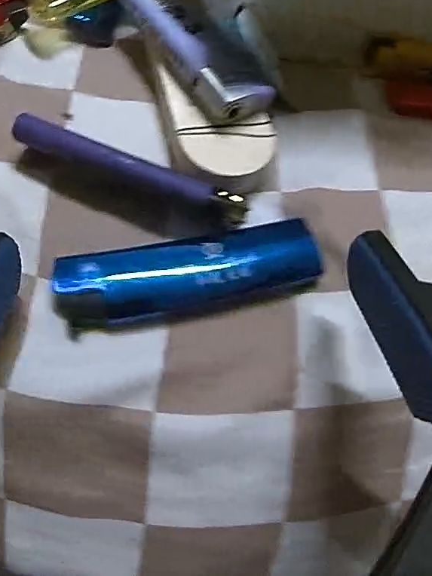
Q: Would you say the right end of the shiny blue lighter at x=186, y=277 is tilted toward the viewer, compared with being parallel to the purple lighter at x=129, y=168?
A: No.
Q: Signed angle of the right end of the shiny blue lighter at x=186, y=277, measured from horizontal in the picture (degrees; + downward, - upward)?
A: -13
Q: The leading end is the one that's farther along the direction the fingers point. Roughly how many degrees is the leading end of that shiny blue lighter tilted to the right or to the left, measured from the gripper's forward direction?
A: To the right by 75°.
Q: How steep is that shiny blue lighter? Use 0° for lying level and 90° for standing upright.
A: 2°.
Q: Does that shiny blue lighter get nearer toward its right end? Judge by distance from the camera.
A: No.
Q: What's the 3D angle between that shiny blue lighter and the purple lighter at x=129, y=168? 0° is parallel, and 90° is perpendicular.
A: 34°.
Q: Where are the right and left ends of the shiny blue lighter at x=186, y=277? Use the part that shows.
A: x=317, y=243 and x=54, y=302
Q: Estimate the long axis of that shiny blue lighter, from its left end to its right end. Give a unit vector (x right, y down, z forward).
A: x=0.94, y=-0.23, z=0.24
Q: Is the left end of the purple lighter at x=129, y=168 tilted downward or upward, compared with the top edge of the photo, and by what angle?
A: Upward by 21°.
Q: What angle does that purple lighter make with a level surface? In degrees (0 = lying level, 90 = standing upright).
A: 4°.
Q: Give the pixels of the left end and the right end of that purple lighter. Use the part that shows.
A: x=13, y=122 and x=246, y=210
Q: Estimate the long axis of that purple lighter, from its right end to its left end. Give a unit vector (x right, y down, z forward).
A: x=-0.94, y=-0.33, z=-0.11
